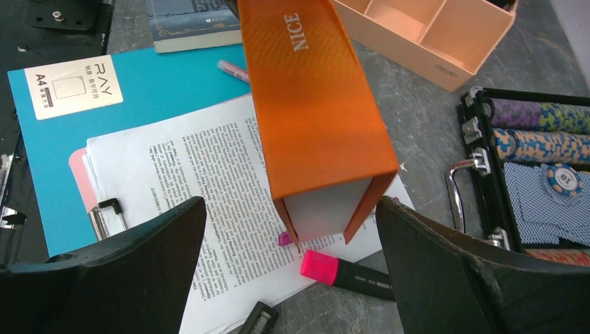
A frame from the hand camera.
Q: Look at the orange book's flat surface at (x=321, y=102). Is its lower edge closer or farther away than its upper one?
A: Closer
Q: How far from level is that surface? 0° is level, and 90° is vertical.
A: 15°
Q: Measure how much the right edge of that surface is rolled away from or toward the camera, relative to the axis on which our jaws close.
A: 2° toward the camera
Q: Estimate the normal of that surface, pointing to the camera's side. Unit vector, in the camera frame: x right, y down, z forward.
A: (-0.03, -0.40, -0.91)
